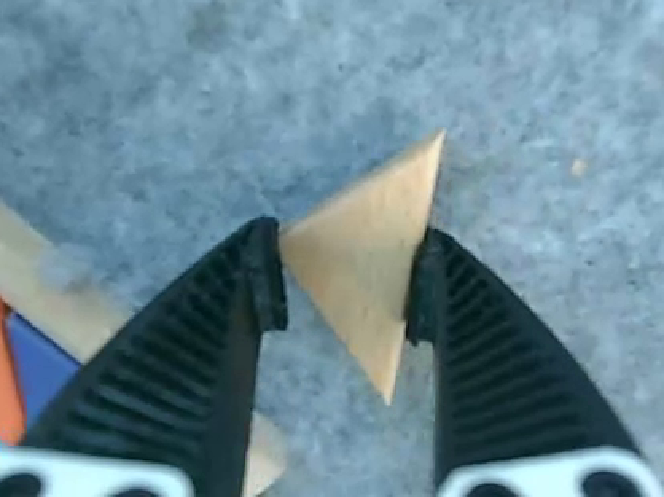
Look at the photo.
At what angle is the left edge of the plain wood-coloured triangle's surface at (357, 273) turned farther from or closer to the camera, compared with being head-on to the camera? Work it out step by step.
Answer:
Normal (right, down, forward): x=-0.09, y=0.48, z=-0.87
Result: 4° farther
